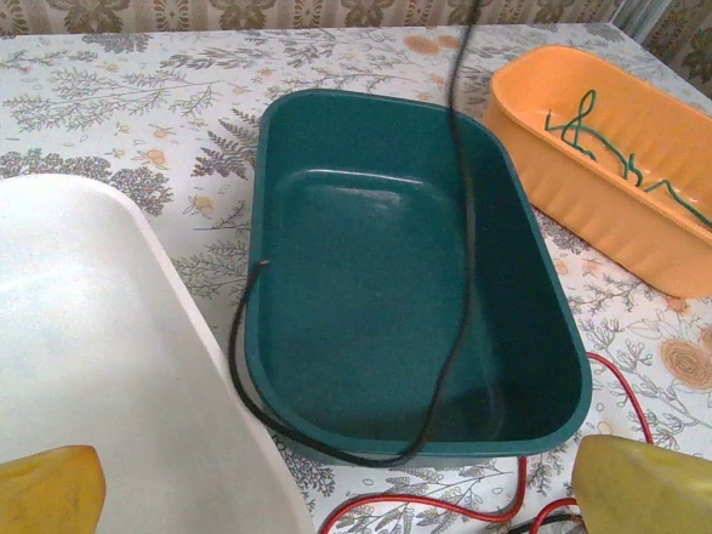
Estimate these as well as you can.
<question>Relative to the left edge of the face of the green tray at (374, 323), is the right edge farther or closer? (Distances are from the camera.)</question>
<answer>farther</answer>
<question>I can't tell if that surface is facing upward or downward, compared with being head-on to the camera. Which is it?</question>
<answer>up</answer>
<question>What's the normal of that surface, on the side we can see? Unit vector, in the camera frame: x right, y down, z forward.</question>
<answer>[0.21, -0.61, -0.76]</answer>
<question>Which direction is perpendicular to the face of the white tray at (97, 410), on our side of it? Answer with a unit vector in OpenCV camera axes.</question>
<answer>[0.21, -0.59, -0.78]</answer>
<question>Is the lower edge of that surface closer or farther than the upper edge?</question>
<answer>closer</answer>
